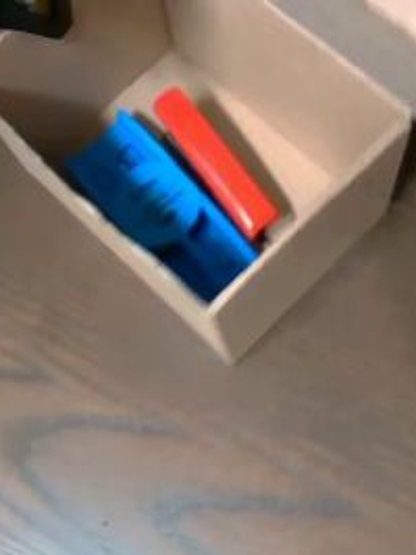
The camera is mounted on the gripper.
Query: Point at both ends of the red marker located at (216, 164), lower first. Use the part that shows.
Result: (267, 230) and (162, 94)
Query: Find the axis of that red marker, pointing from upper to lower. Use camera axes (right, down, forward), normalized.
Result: [0.55, 0.75, -0.37]
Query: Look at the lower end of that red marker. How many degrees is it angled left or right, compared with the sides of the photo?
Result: 37° right
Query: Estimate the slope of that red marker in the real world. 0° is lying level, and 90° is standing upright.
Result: 0°
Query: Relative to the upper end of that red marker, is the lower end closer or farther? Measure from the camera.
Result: closer
